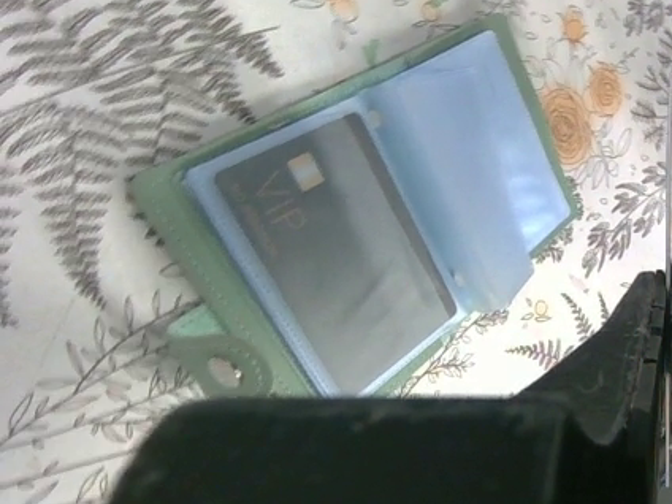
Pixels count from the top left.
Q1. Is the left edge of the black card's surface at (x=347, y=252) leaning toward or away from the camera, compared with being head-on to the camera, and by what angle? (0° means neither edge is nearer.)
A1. toward the camera by 29 degrees

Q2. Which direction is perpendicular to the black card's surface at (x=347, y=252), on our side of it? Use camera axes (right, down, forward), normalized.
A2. [0.47, -0.01, -0.88]

